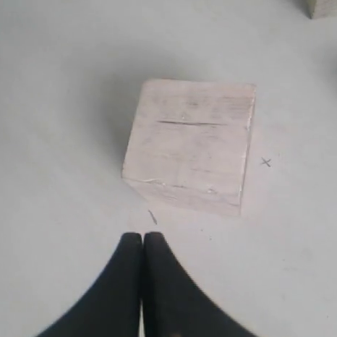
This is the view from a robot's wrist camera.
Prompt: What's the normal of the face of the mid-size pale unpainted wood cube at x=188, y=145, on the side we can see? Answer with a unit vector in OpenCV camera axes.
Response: (-0.18, -0.32, -0.93)

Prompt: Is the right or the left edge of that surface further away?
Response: Left.

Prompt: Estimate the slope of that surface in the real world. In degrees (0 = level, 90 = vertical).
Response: 2°.

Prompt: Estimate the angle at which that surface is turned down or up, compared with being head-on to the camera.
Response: Up by 22°.

